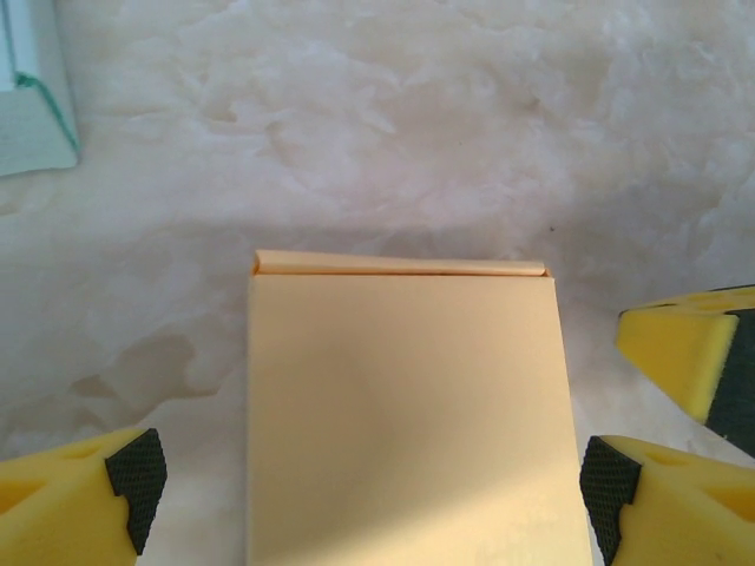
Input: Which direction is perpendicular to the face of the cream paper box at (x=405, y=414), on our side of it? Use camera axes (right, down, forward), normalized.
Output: [0.27, -0.22, -0.94]
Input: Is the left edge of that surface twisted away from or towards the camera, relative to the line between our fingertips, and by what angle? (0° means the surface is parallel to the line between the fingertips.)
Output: Towards by 15°.
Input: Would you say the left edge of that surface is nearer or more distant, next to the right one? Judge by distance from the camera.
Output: Nearer.
